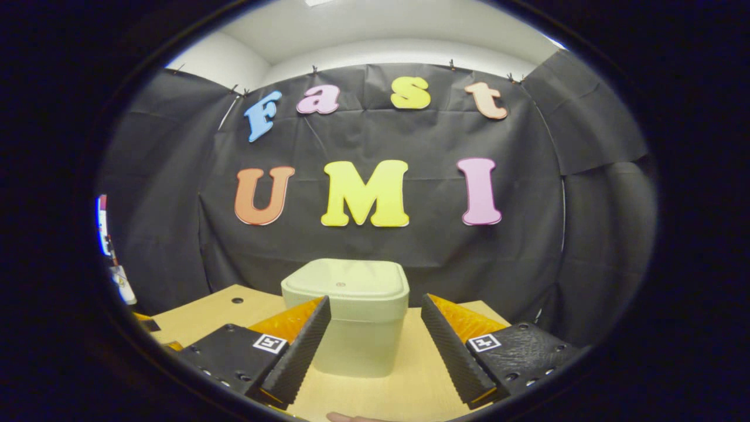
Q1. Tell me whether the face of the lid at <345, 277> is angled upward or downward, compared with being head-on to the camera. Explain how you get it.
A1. Normal (right, down, forward): [0.02, -1.00, 0.03]
Result: Upward

